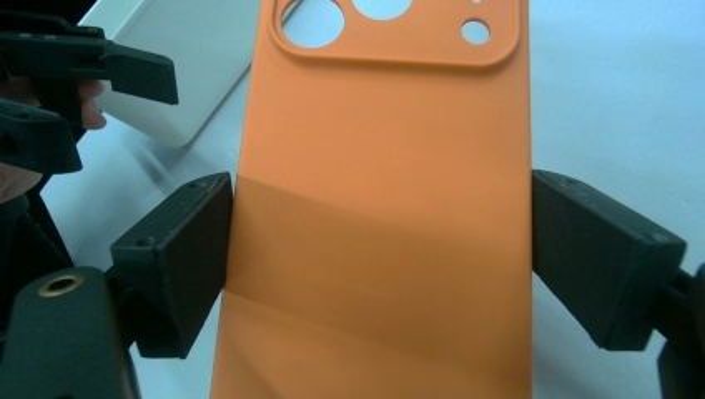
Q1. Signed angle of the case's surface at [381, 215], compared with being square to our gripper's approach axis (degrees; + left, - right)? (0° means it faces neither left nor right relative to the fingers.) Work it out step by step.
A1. Normal (right, down, forward): (-0.02, -0.08, -1.00)
Fingers: (-0.01, -0.31, 0.95)
Result: 2

